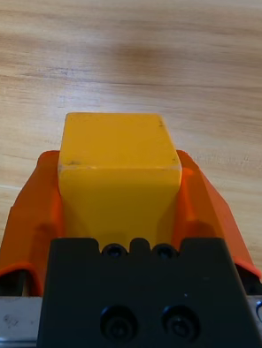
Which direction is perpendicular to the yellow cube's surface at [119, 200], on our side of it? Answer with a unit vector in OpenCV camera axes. [0.08, 0.52, -0.85]
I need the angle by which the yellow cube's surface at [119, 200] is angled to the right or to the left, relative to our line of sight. 4° to the right
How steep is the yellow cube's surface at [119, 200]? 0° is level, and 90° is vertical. 7°
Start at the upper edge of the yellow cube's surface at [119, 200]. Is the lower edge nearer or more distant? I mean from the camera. more distant
